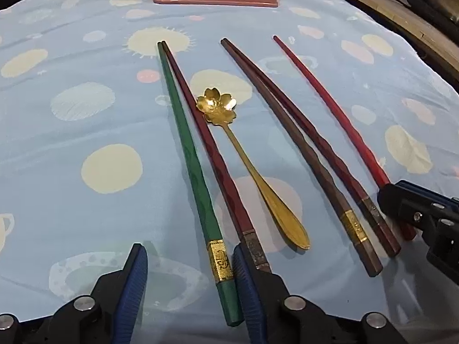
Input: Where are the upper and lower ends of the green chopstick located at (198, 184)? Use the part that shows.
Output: (158, 42) and (237, 325)
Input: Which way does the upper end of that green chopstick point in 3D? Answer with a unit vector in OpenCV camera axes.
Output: x=-0.28, y=-0.78, z=0.56
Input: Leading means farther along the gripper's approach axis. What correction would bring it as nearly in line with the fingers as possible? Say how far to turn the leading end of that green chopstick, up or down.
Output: Turn it down by 38 degrees.
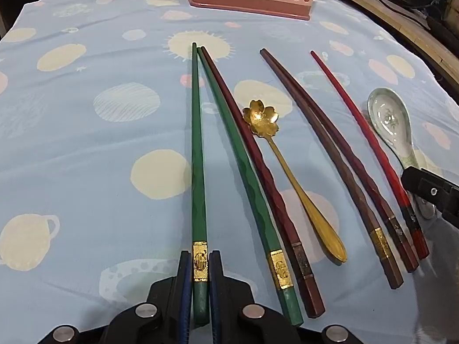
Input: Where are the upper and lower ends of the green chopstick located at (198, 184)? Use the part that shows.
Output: (194, 43) and (202, 326)
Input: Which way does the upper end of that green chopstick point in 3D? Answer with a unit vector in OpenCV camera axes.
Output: x=-0.09, y=-0.81, z=0.58
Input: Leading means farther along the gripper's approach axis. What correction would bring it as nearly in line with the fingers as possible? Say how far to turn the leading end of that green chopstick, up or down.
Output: Turn it down by 42 degrees.
